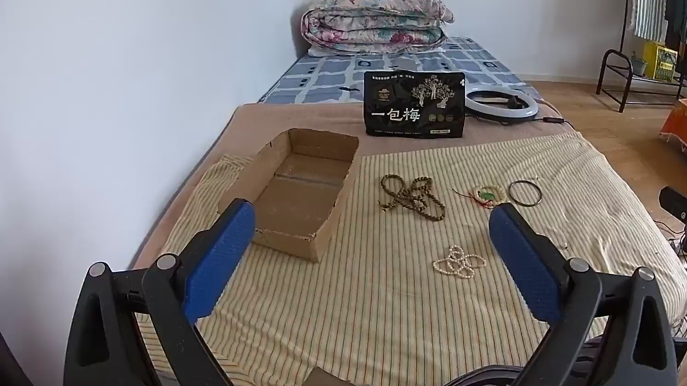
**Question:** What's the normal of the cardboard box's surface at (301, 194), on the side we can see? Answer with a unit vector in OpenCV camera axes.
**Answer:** [-0.07, -0.72, -0.69]

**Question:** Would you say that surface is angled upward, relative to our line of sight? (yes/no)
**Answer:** Yes

